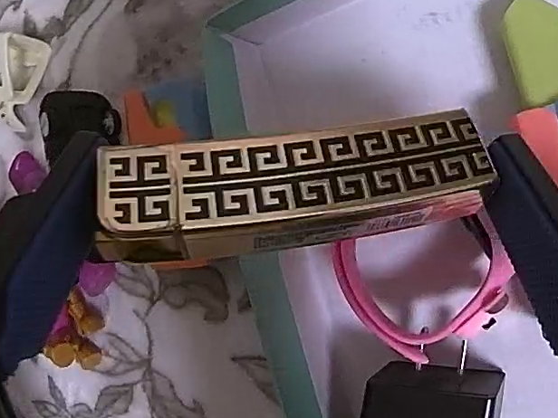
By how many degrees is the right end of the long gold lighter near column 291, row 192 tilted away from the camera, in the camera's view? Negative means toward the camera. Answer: 8
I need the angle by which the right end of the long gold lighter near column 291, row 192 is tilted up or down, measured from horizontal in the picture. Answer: 8° up
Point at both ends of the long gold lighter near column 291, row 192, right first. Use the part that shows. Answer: column 492, row 154 and column 88, row 211
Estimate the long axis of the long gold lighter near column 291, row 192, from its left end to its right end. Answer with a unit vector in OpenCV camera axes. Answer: x=0.99, y=-0.14, z=0.09
